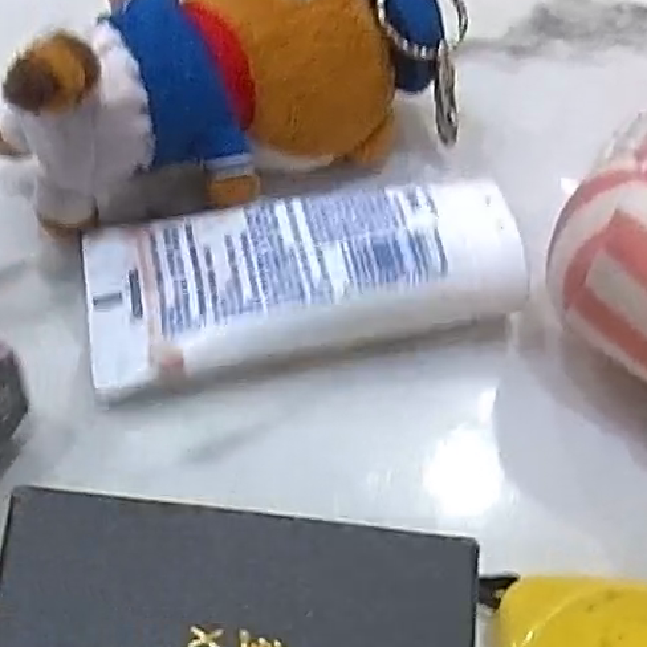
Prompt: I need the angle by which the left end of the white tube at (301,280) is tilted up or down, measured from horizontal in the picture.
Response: down by 11 deg

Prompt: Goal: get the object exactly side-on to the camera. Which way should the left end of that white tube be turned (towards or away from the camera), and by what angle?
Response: turn it towards the camera by 2 deg

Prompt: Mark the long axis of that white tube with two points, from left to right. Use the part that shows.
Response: (81,328) and (523,241)

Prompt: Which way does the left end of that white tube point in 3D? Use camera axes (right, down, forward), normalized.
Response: [-0.98, 0.19, 0.03]

